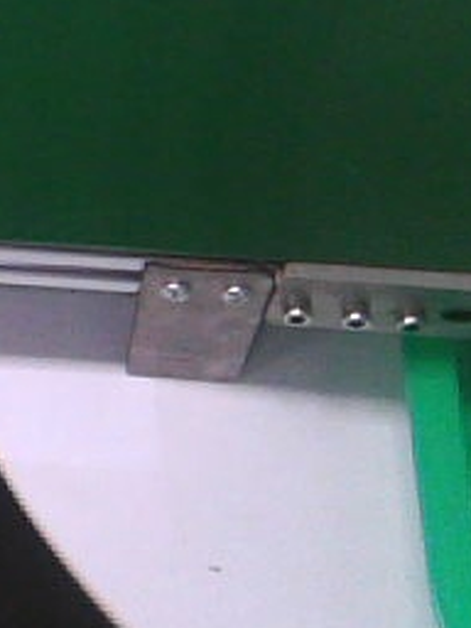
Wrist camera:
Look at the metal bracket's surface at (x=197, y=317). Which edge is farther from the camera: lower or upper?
lower
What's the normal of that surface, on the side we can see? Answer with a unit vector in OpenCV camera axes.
x=0.03, y=0.89, z=-0.46
